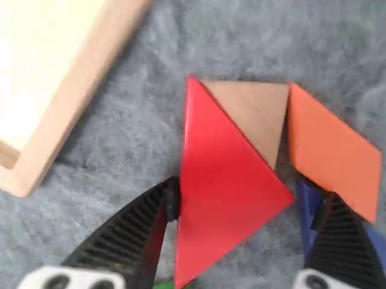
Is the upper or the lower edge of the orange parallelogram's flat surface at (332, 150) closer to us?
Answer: Upper
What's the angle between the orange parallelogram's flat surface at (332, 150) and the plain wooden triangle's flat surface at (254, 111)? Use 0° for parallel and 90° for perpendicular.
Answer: 6°
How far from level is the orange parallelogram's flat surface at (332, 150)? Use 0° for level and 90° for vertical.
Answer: 3°
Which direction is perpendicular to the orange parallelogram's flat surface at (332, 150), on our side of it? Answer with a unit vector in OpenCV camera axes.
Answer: [0.06, 0.27, -0.96]
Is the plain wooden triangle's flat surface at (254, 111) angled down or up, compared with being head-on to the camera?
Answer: Down
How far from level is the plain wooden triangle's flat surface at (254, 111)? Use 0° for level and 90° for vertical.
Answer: 4°
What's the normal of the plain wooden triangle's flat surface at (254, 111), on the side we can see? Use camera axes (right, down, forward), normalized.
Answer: [-0.03, 0.30, -0.95]
